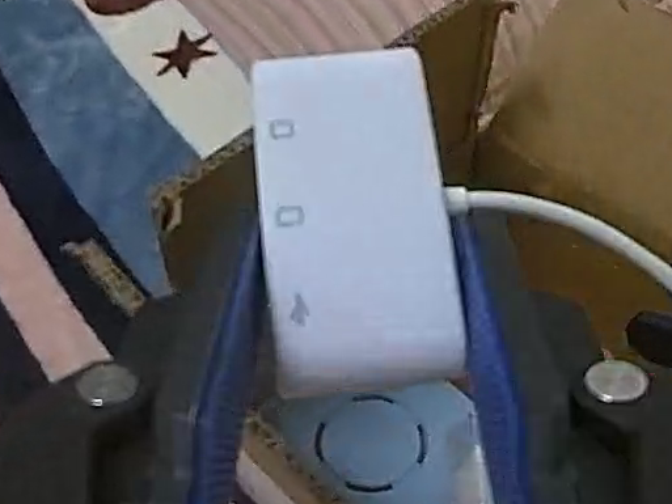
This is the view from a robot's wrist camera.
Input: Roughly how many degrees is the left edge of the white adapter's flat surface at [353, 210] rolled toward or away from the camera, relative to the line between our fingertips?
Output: 0 degrees
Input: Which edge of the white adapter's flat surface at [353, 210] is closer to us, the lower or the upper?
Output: the lower edge
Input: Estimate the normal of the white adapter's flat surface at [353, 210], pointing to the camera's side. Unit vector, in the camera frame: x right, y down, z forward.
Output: x=-0.02, y=-0.27, z=-0.96
